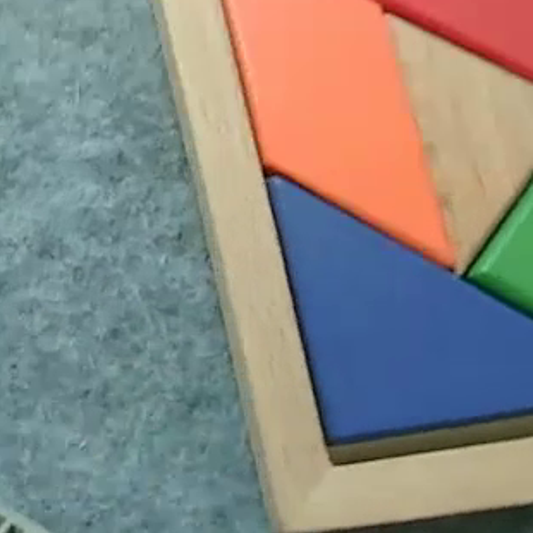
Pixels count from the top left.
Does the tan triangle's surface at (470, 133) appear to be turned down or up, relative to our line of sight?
up
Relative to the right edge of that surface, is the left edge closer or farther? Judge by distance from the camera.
closer
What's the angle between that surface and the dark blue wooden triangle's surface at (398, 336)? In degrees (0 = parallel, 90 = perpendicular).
1 deg
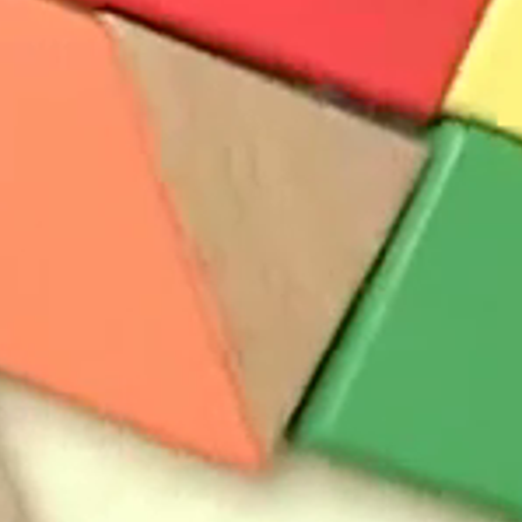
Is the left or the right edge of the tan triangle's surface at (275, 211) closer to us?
the left edge
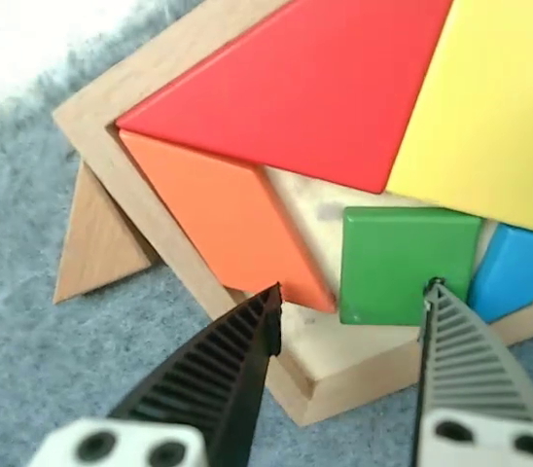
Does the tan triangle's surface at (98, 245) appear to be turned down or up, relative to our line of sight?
down
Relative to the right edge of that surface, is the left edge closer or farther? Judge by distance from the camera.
farther
